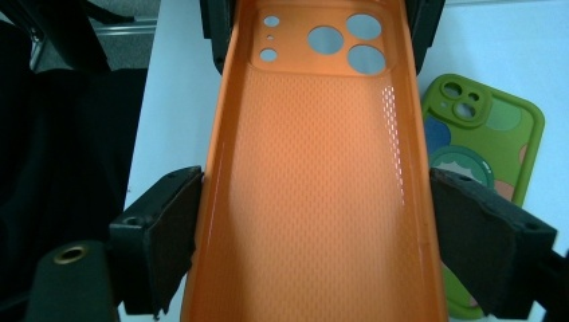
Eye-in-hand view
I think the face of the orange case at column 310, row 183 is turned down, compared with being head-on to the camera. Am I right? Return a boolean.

false

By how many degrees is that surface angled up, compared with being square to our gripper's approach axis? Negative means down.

39

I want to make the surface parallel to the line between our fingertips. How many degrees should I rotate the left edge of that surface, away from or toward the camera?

turn it 2° toward the camera

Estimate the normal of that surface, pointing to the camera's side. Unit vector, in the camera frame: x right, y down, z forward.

x=-0.02, y=-0.37, z=-0.93

